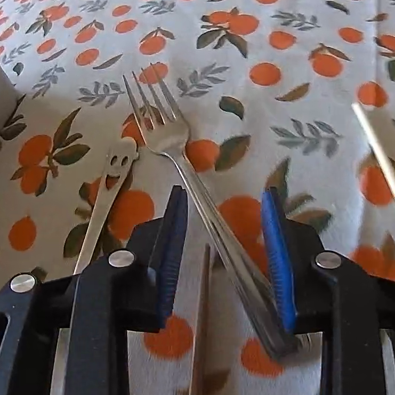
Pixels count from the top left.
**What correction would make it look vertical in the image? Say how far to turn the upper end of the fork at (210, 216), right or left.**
turn it 29° right

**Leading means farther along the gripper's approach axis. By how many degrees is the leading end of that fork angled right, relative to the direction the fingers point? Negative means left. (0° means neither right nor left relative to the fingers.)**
-31

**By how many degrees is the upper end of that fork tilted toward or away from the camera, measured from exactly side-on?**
32° away

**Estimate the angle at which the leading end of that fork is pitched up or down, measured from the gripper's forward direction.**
31° up

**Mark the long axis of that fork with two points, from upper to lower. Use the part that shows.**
(135, 69) and (293, 357)

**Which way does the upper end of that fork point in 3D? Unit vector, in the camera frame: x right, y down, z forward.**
(-0.41, -0.78, 0.48)

